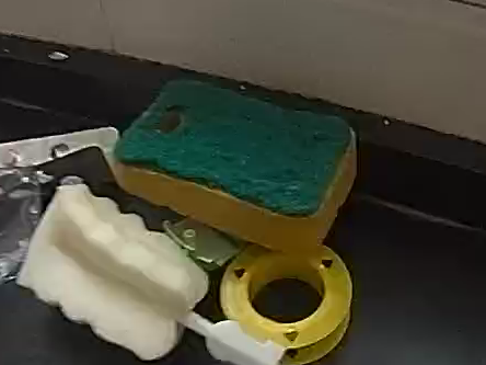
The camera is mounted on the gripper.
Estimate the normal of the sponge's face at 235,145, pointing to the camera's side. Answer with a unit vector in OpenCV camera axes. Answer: (-0.06, -0.72, -0.70)
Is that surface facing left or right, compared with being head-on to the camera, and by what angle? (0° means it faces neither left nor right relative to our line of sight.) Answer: left by 6°
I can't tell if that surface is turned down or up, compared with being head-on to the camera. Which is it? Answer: up
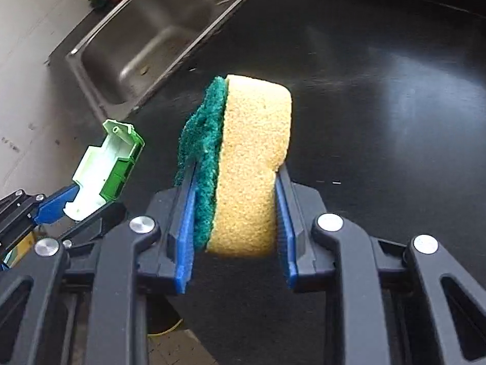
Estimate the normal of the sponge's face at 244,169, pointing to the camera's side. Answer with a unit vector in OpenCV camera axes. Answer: (0.16, -0.12, -0.98)
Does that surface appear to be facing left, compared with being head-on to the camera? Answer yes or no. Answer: no
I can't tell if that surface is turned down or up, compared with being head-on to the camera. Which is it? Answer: up
